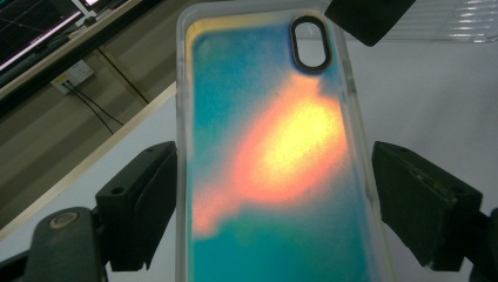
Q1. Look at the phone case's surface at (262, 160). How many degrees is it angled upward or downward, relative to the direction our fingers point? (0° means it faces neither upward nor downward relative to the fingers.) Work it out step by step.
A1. Normal (right, down, forward): x=0.00, y=-0.25, z=-0.97
Fingers: x=0.00, y=-0.30, z=0.95
Result: Upward by 32 deg.

